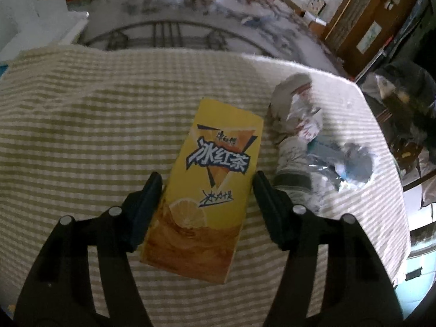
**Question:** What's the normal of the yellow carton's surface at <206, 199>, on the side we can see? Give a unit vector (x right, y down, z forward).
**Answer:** (0.19, -0.36, -0.91)

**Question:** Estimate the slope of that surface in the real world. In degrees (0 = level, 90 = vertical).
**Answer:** 3 degrees.

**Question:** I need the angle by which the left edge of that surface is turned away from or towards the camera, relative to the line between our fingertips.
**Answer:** Towards by 7 degrees.

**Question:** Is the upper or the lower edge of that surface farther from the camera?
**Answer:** Upper.

